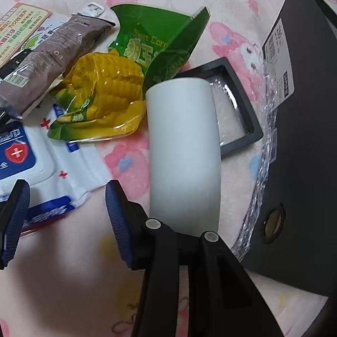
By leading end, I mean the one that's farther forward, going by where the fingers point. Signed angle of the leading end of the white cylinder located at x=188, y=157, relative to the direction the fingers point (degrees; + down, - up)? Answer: -66
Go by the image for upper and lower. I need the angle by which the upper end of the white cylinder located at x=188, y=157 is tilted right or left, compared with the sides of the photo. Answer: Left by 1°
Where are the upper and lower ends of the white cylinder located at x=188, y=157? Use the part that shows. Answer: x=181, y=77 and x=183, y=237
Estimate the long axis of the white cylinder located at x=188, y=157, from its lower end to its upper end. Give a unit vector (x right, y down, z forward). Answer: (-0.01, -1.00, -0.02)
